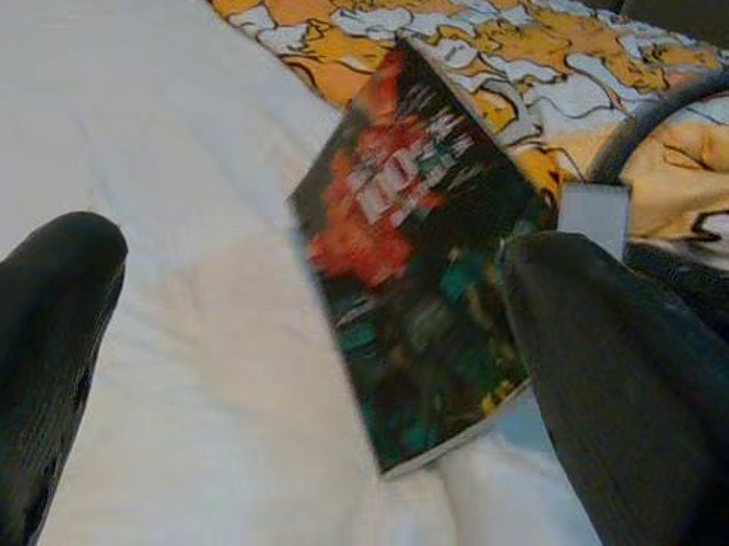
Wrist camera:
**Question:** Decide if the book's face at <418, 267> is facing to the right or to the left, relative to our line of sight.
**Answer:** Left

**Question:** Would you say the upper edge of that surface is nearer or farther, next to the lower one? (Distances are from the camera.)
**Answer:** Farther

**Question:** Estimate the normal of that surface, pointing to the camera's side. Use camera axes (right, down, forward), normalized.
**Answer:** (-0.78, -0.16, -0.60)

